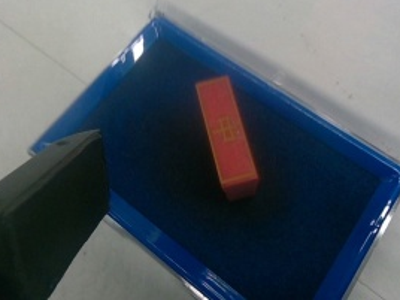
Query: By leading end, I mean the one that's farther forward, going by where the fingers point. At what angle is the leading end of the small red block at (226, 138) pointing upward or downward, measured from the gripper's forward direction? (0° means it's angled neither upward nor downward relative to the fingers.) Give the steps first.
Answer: Ends: upper (210, 79); lower (243, 197)
Axis, lower to upper (right, down, forward): x=-0.23, y=-0.93, z=0.29
Fingers: x=0.10, y=-0.39, z=0.91
Result: 51 degrees up
